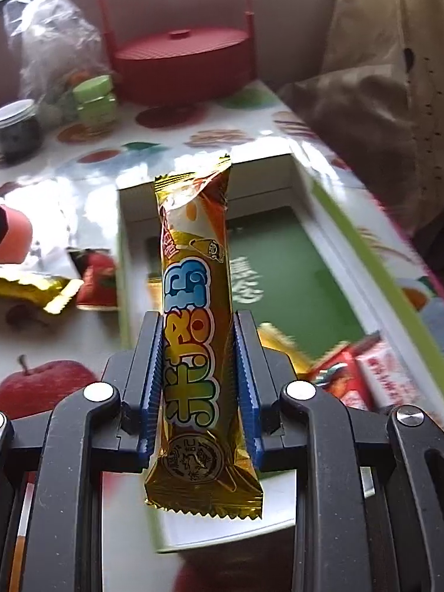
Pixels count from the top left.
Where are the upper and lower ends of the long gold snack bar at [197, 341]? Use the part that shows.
[192, 157] and [202, 521]

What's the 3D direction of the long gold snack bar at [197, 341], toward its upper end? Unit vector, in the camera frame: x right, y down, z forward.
x=-0.06, y=-0.93, z=0.37

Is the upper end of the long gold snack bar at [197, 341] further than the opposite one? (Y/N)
Y

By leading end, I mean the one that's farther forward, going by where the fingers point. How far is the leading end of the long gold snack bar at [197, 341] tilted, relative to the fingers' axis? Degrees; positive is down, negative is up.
-43

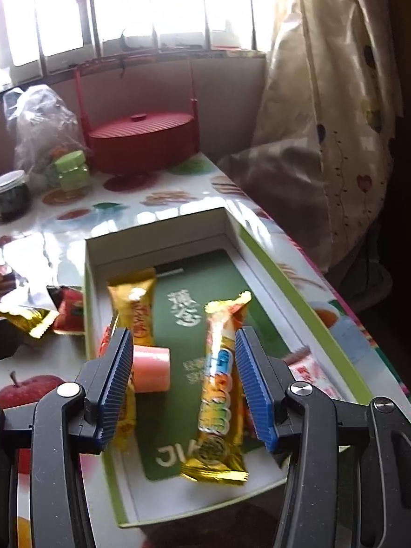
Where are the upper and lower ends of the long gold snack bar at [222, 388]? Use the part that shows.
[223, 291] and [217, 483]

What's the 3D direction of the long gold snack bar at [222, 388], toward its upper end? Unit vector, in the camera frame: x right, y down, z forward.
x=0.04, y=-0.69, z=0.72

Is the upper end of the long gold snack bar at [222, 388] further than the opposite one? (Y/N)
Y

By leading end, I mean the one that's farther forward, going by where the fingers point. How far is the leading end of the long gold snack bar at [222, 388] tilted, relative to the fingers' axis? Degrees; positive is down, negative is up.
-27

